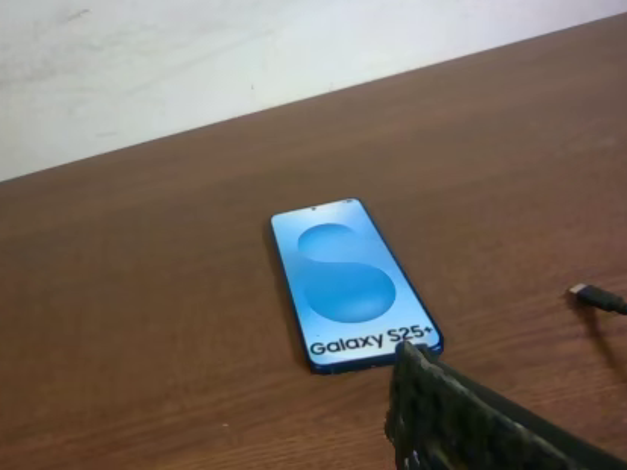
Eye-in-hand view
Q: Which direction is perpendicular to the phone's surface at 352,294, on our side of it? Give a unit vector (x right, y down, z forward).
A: x=-0.10, y=-0.79, z=-0.61
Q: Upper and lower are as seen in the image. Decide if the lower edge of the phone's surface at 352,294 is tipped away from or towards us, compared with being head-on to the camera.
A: towards us
